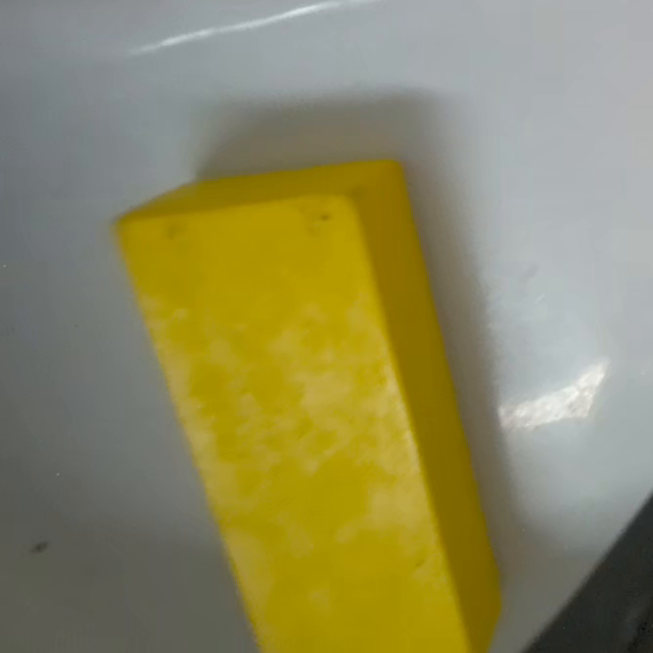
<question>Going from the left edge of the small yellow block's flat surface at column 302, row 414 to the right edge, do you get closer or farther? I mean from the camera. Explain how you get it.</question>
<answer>Normal (right, down, forward): x=-0.41, y=0.50, z=-0.76
Result: Closer.</answer>
